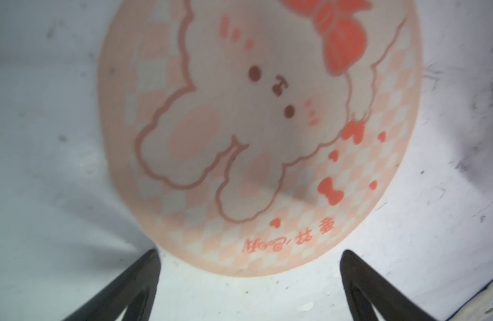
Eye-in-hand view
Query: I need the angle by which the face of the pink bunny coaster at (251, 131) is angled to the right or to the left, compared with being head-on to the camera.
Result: 18 degrees right
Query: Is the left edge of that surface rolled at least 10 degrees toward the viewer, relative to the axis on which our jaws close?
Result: Yes
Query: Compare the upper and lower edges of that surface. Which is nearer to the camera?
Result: Upper
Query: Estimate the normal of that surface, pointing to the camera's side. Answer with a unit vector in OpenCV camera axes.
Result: [0.28, 0.35, -0.89]
